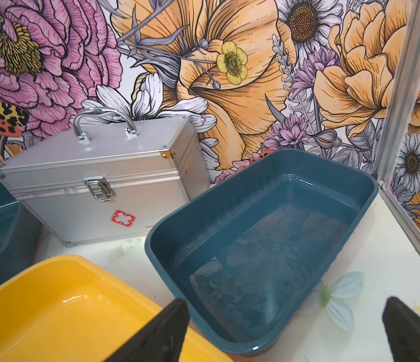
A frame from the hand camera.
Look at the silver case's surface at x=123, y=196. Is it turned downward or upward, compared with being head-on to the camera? Downward.
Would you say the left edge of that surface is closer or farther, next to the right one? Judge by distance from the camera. Farther.
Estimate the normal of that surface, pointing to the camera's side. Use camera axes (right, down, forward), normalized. (-0.13, 0.57, -0.81)
